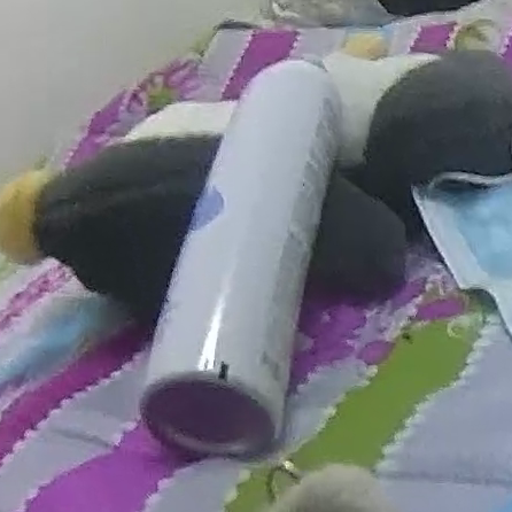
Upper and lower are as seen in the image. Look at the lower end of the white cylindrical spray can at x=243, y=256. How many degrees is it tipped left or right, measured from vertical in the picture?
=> 15° left.
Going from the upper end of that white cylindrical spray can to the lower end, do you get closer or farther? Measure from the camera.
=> Closer.
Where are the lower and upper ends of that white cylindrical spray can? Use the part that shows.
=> x=202, y=456 and x=305, y=61
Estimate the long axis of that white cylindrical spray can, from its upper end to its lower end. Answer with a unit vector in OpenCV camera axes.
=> x=-0.17, y=0.71, z=-0.68
